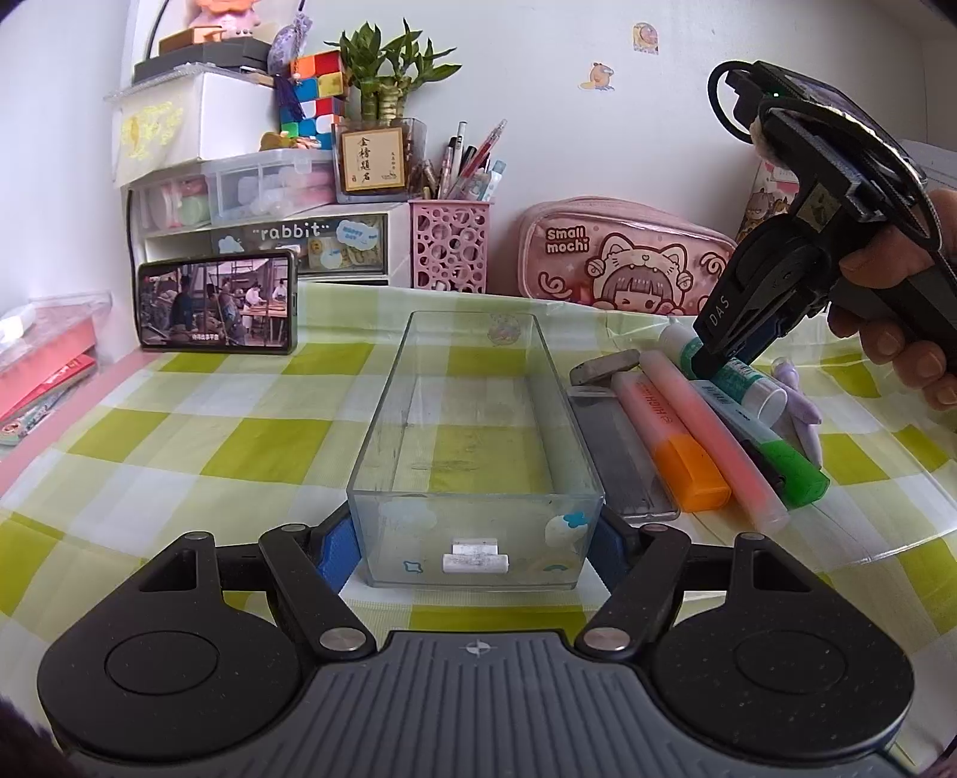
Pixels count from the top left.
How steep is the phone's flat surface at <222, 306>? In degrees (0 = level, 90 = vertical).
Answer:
76°
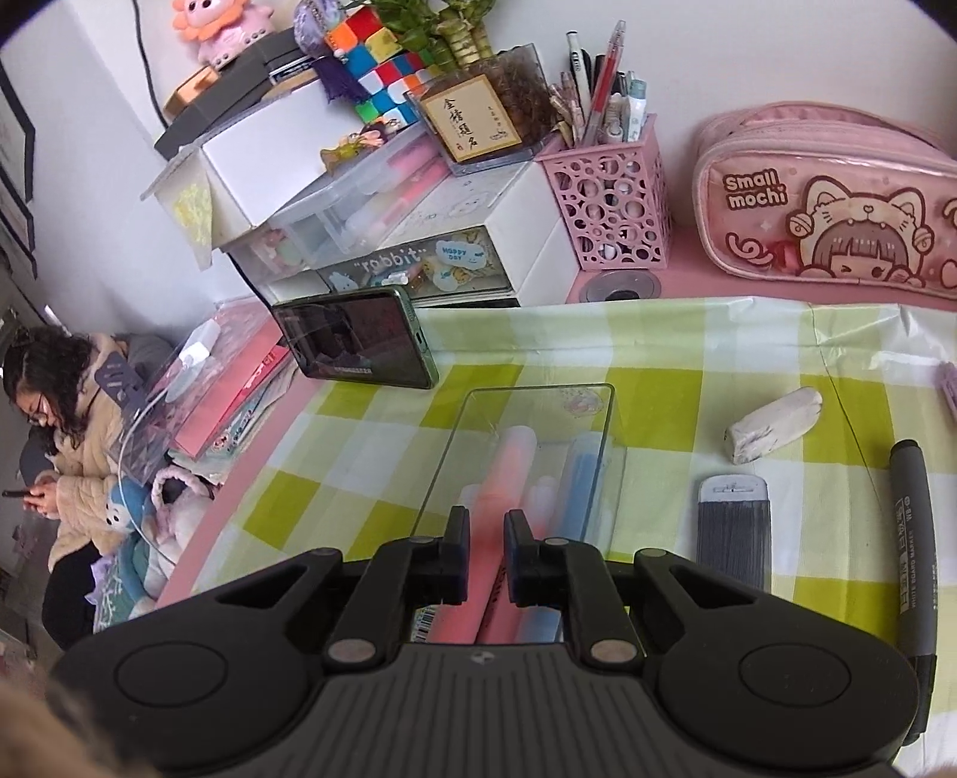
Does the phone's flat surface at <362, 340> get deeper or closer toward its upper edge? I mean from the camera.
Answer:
Closer
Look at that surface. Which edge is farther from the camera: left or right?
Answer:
The left edge
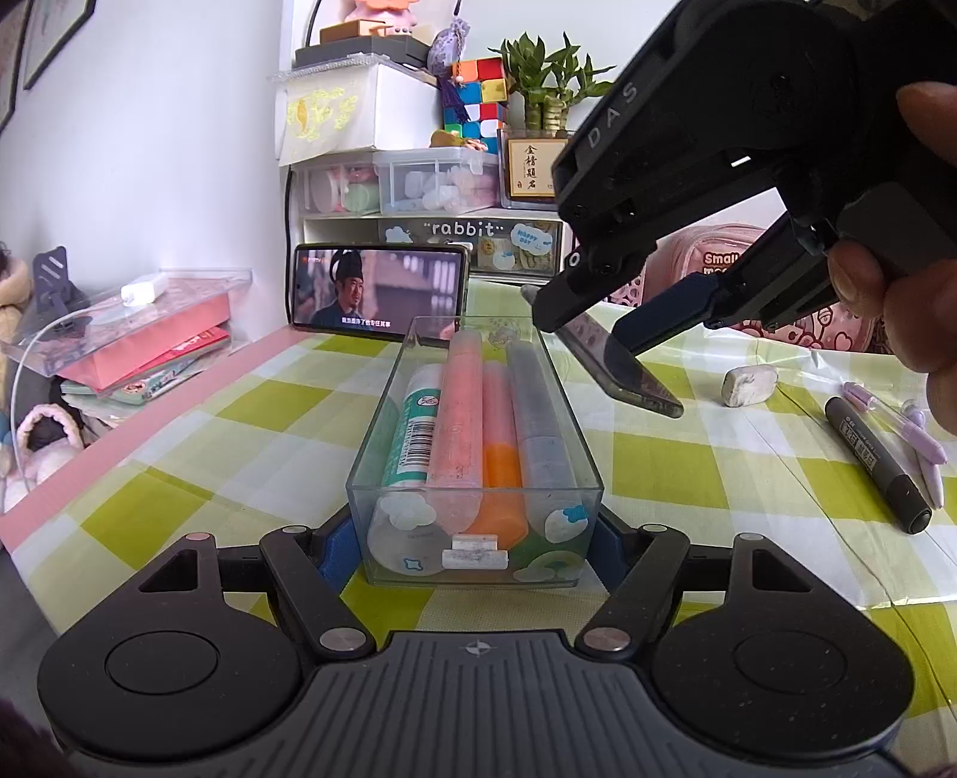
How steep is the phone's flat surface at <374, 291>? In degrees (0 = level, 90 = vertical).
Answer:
77°
